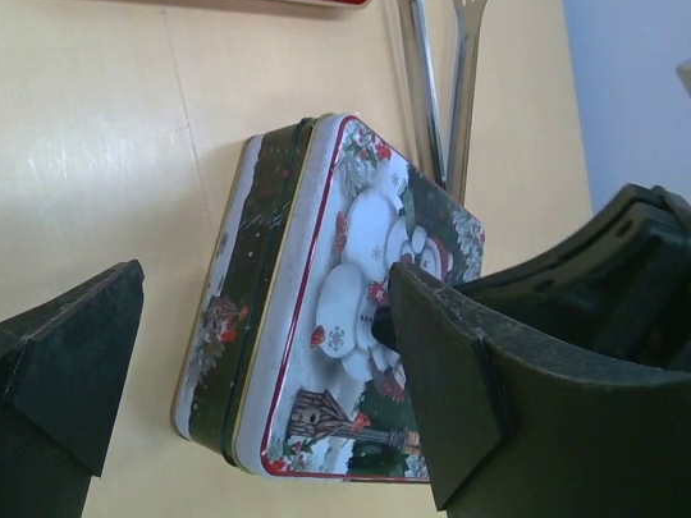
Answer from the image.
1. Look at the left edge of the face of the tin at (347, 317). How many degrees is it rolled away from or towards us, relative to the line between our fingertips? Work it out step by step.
Normal (right, down, forward): [0.76, 0.02, -0.65]
Line between the fingertips: [0.99, -0.01, 0.11]
Result: 43 deg towards
